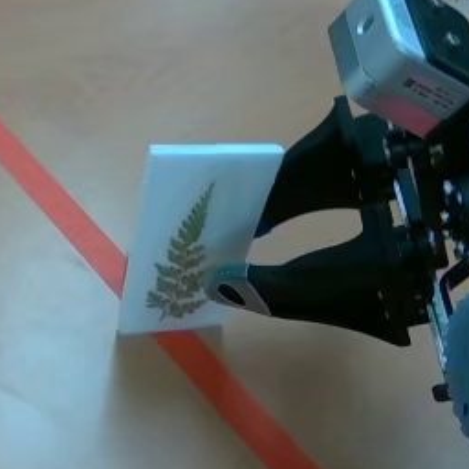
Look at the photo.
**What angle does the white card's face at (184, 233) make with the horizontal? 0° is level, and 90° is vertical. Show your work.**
Normal (right, down, forward): x=0.30, y=0.72, z=-0.63
Up: x=0.25, y=-0.63, z=-0.73
Result: 86 degrees

